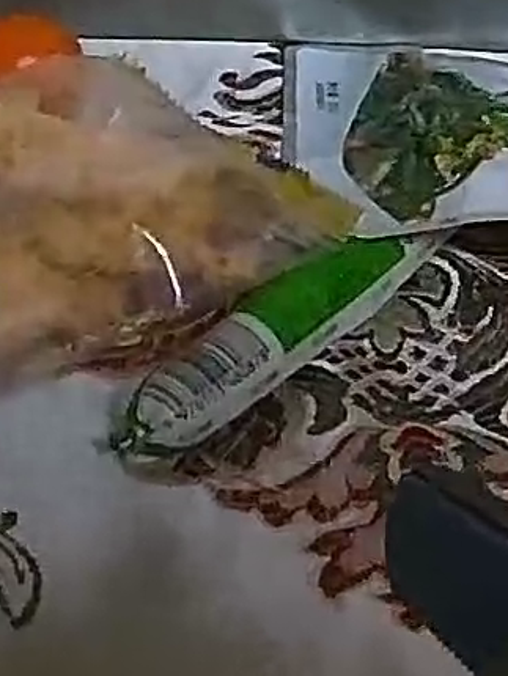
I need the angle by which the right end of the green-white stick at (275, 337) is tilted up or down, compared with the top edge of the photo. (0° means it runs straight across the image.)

36° up

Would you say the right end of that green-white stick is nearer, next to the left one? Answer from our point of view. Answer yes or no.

no

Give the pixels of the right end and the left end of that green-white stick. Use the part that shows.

(429, 222) and (117, 449)

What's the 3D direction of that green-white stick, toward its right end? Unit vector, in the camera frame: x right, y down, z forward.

x=0.70, y=-0.50, z=0.52

